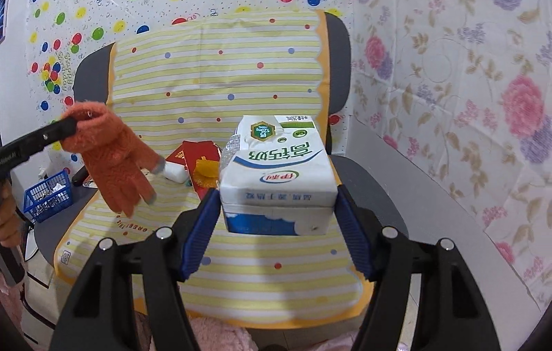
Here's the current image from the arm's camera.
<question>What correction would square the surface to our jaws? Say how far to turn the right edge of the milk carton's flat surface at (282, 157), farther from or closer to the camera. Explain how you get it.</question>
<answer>Normal (right, down, forward): (-0.04, -0.78, -0.62)
Line between the fingertips: (1.00, 0.00, 0.01)
Result: Turn it farther from the camera by 3°</answer>
